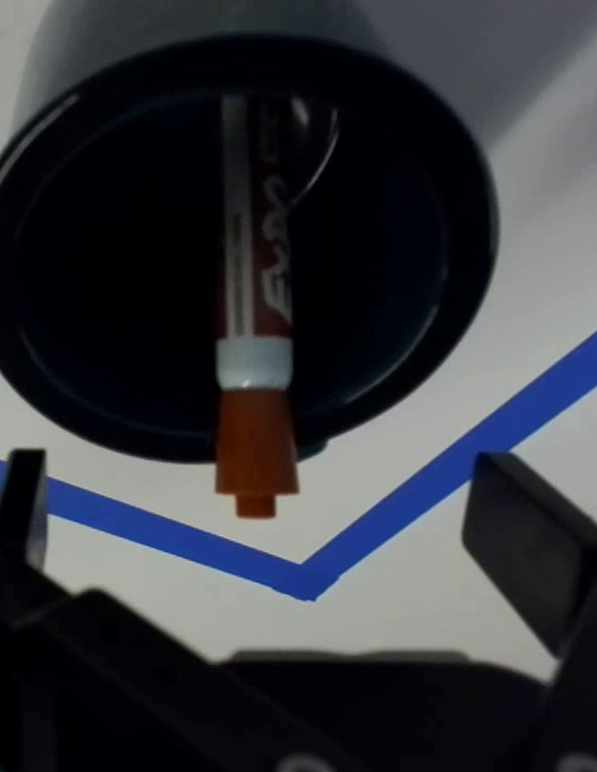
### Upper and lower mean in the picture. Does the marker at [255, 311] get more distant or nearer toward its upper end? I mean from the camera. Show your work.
Ends: upper [258, 94]; lower [252, 517]
Axis, lower to upper (right, down, forward): x=0.01, y=-1.00, z=0.10
Result: More distant.

